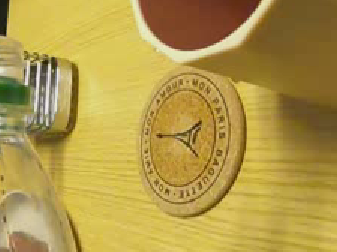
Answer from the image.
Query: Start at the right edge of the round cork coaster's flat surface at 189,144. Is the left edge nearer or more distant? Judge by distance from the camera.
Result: more distant
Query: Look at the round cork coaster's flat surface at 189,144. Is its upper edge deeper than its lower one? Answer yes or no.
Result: yes
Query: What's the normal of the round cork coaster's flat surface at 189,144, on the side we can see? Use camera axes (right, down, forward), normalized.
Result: [-0.76, -0.15, -0.64]
